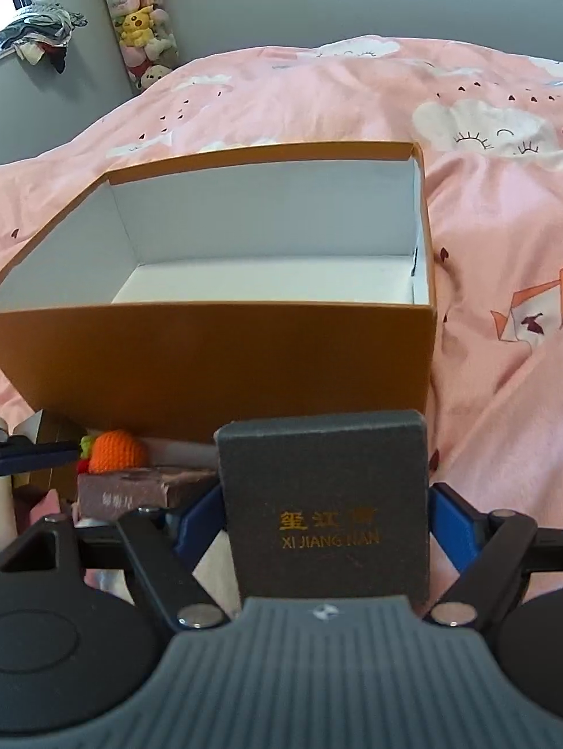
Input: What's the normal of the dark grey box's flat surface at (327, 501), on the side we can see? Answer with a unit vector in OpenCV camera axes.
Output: [-0.10, -0.37, -0.92]
